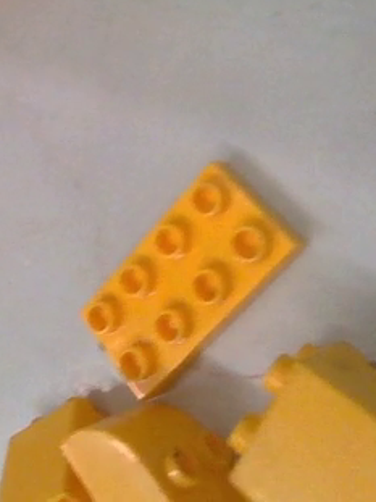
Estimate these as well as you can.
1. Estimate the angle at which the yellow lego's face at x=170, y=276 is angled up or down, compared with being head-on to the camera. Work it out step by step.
Normal (right, down, forward): x=-0.47, y=0.03, z=-0.88
Result: down by 4°
